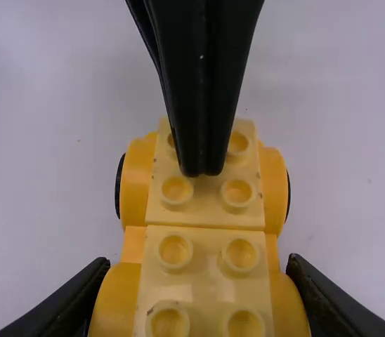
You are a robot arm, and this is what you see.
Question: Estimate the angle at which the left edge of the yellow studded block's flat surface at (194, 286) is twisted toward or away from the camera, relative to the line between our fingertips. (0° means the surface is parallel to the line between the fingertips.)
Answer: 1 deg away.

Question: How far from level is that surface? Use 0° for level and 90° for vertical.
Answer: 6 deg.

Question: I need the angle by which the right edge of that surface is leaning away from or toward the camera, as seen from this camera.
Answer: 2 deg toward.

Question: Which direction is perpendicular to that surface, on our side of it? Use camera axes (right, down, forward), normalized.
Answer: x=-0.04, y=-0.48, z=-0.87

